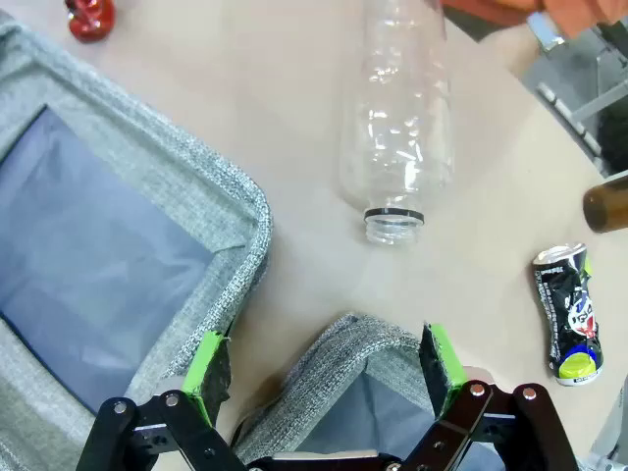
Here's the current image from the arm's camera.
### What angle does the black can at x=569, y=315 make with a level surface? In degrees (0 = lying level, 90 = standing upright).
0 deg

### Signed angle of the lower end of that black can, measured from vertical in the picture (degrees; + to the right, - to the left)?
12

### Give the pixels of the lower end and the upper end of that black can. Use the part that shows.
x=581, y=385 and x=552, y=246

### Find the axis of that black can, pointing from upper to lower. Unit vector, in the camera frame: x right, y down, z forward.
x=0.32, y=0.94, z=-0.11

